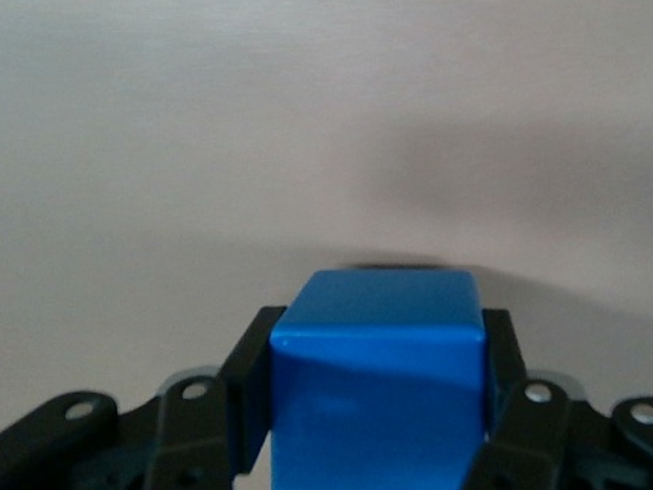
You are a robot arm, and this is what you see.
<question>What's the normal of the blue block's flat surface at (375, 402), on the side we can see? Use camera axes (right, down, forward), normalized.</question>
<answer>(-0.15, 0.20, -0.97)</answer>
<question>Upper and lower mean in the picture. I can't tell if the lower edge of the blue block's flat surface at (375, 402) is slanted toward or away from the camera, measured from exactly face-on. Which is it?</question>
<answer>Away</answer>
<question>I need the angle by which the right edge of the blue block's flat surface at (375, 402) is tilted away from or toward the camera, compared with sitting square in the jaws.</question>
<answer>1° away</answer>
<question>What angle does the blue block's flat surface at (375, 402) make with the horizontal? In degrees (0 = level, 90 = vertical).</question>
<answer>7°</answer>
